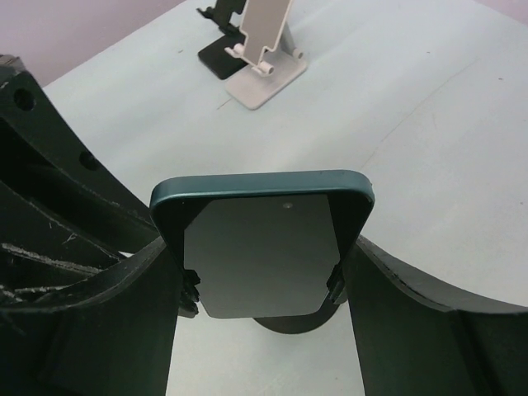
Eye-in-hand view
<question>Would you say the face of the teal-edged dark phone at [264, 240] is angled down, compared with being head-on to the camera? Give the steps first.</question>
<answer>Normal (right, down, forward): (0.04, 0.81, -0.59)
Result: yes</answer>
